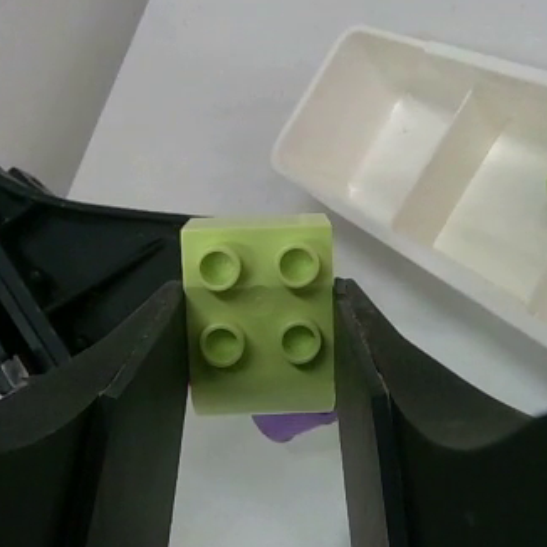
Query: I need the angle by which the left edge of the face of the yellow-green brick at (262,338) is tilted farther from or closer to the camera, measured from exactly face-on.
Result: 2 degrees farther
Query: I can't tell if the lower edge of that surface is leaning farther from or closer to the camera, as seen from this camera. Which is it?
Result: farther
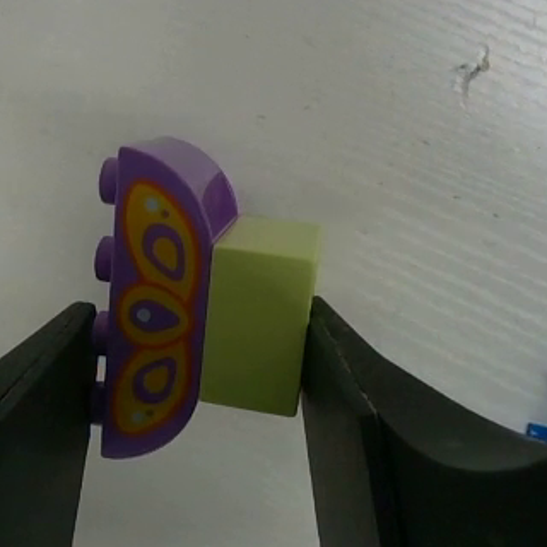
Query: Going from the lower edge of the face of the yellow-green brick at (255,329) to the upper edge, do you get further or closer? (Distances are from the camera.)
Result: closer
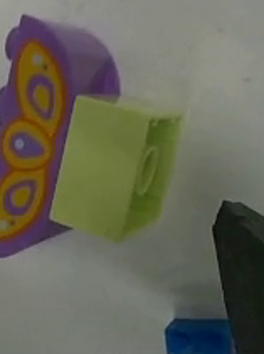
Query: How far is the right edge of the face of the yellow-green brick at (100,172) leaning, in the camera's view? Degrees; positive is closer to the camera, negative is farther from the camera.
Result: 18
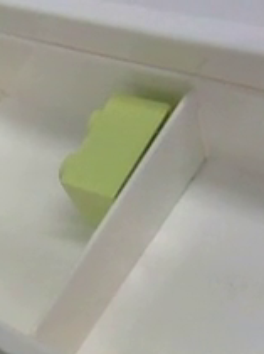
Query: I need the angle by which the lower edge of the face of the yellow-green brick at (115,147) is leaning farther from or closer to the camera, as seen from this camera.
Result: 31 degrees closer
